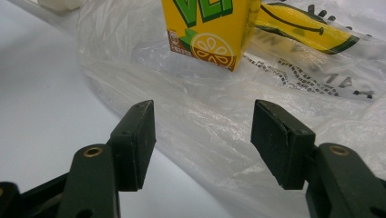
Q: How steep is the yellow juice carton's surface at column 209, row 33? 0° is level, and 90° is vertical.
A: 82°
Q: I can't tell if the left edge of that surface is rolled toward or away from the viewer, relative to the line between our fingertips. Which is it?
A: Away
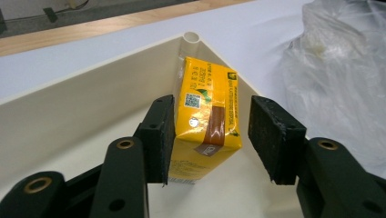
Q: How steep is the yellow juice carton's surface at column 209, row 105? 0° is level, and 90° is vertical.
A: 2°
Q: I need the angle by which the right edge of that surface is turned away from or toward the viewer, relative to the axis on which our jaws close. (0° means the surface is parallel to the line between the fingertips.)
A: 10° away
